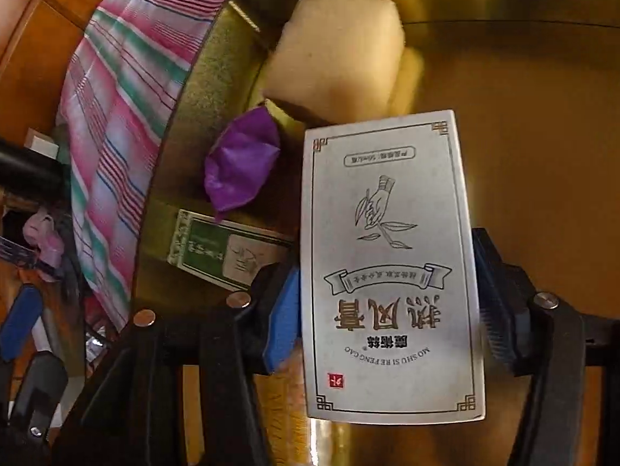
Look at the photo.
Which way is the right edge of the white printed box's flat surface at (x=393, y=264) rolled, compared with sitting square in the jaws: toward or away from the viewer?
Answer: Toward
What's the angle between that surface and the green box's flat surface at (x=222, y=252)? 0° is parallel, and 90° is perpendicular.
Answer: 8°
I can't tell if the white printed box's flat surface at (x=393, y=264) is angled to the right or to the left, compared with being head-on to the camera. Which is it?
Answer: Left
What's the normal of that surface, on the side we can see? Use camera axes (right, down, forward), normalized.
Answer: x=-0.39, y=-0.15, z=-0.91
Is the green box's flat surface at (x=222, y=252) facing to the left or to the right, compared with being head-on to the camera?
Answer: Left
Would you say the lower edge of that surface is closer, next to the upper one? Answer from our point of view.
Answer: Yes
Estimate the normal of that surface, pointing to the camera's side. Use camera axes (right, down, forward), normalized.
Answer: x=-0.51, y=-0.13, z=-0.85
